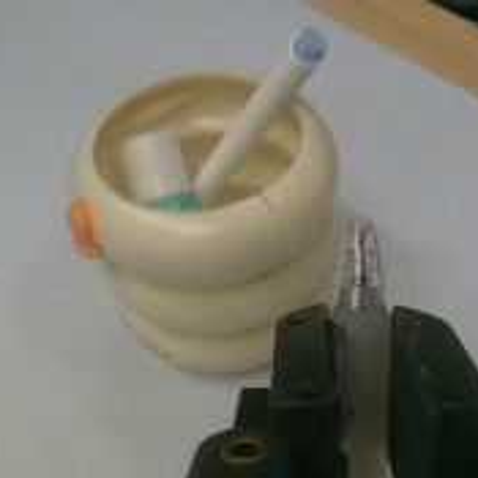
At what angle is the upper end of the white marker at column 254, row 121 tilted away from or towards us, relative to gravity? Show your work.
Ends: upper column 320, row 35; lower column 192, row 202
Axis, lower to upper (right, down, forward): (0.52, -0.57, -0.63)
Up: (-0.10, -0.66, -0.74)
Result: 2° towards us
